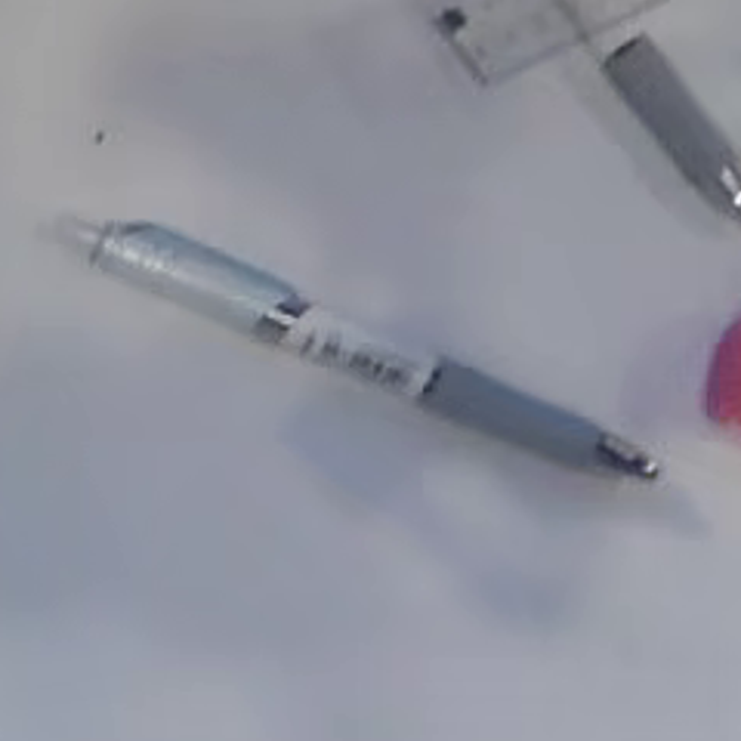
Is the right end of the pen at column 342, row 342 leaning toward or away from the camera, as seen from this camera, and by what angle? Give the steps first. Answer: Ends: right column 653, row 483; left column 62, row 215
Axis, left to right (right, down, forward): x=0.89, y=0.44, z=0.12
Result: 6 degrees away
